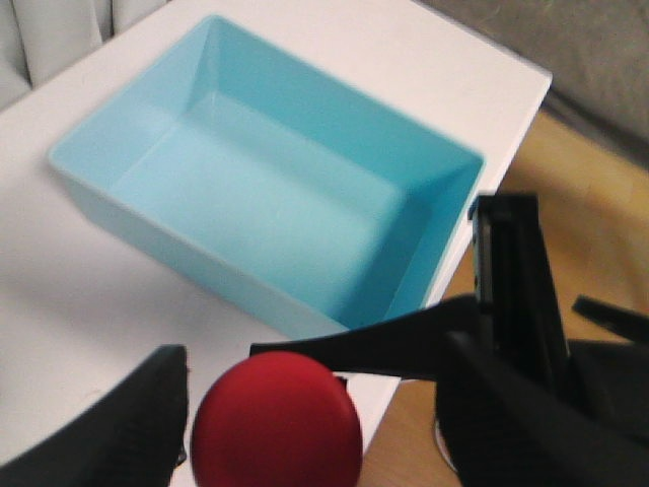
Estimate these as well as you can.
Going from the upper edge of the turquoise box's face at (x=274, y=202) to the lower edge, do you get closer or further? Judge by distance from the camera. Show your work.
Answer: Normal (right, down, forward): (0.22, -0.41, -0.89)
Result: Closer
